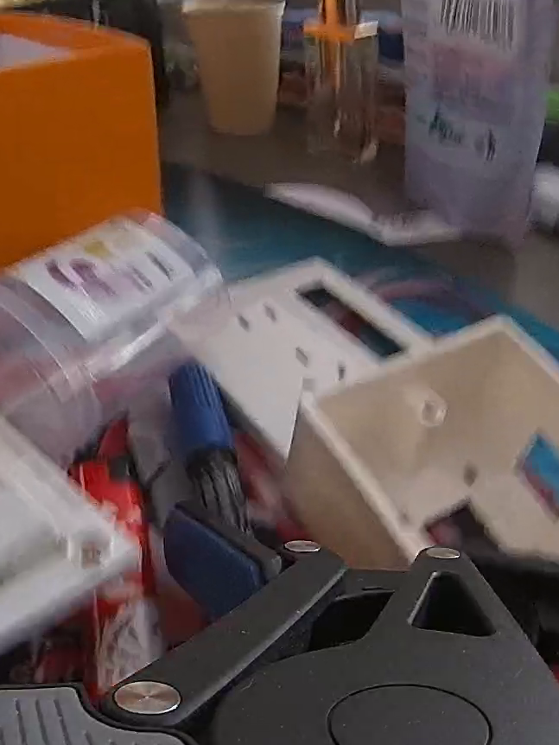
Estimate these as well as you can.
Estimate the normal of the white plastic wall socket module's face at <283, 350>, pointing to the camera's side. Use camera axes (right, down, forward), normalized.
[0.11, -0.77, -0.62]
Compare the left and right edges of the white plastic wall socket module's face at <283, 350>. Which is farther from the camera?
Right
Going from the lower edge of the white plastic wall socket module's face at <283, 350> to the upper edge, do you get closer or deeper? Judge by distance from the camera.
Deeper
